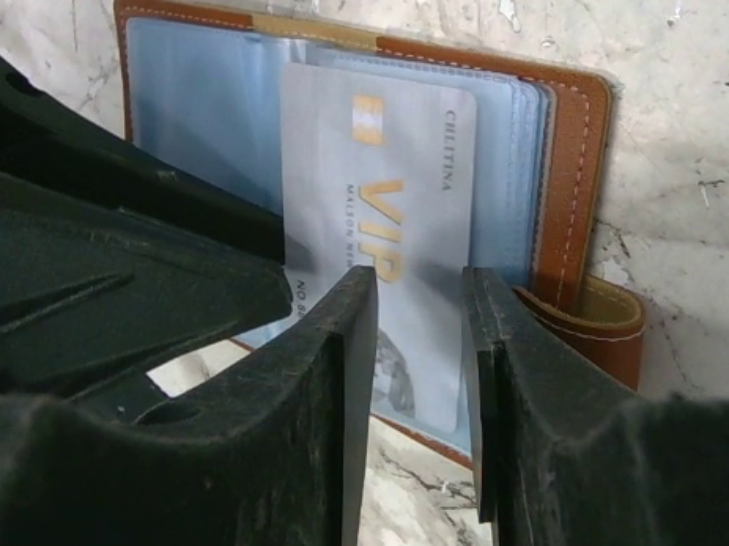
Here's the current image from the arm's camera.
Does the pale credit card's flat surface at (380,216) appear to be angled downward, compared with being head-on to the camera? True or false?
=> true
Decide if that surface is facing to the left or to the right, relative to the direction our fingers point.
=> left
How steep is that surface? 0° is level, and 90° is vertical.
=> 7°
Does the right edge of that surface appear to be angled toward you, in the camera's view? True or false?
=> true
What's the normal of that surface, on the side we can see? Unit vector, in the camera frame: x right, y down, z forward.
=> [-0.60, 0.37, -0.71]
